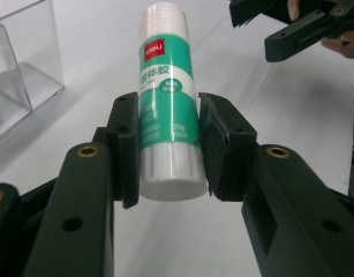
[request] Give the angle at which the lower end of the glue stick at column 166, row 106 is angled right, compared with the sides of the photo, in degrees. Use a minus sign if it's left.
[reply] 3
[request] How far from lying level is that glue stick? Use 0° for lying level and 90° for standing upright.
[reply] 6°
